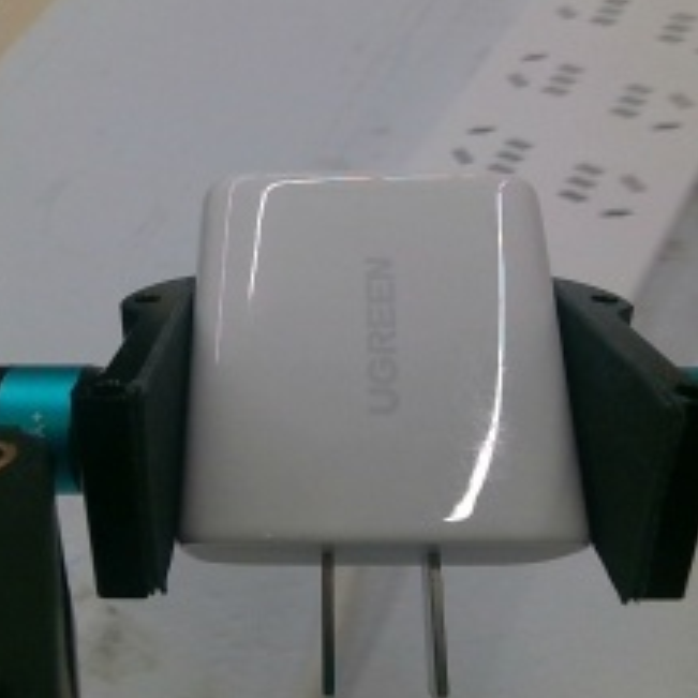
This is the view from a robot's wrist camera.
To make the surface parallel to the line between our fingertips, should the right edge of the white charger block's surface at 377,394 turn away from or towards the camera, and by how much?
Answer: turn it away from the camera by 4°
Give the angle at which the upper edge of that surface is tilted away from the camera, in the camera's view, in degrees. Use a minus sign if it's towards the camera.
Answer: 13
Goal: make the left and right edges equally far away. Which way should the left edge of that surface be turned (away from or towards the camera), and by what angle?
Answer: turn it away from the camera by 2°
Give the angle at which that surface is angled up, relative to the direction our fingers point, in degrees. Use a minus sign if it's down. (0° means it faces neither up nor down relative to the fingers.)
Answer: 36
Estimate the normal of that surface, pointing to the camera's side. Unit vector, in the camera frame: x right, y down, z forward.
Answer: [-0.01, -0.29, -0.96]
